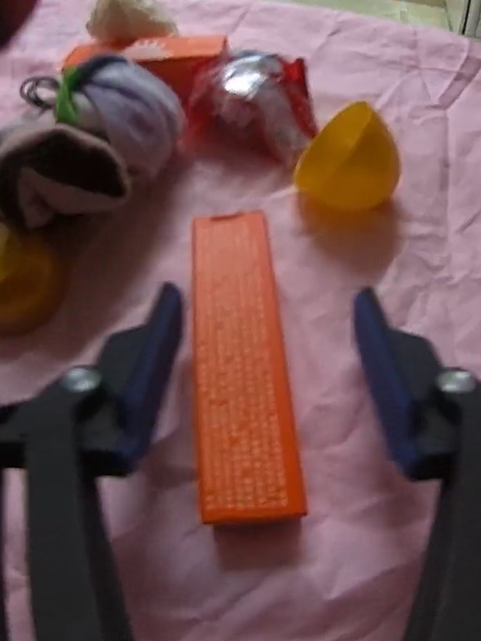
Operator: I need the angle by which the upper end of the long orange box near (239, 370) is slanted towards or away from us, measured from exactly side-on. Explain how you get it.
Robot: Ends: upper (229, 212); lower (252, 525)
Axis, lower to upper (right, down, forward): [-0.06, -0.88, 0.47]
Result: Away by 25 degrees.
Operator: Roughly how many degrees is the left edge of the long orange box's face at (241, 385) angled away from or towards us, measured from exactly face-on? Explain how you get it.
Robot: Normal (right, down, forward): [-0.07, -0.47, -0.88]
Result: Away by 4 degrees.
